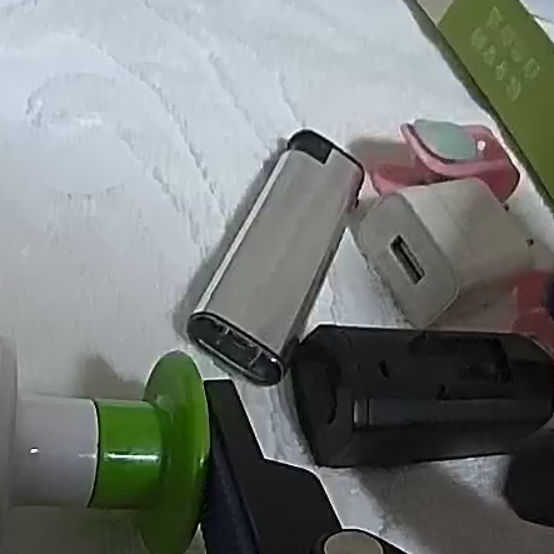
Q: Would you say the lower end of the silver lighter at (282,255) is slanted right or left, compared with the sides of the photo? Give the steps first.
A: Ends: lower (224,367); upper (336,142)
Result: Left
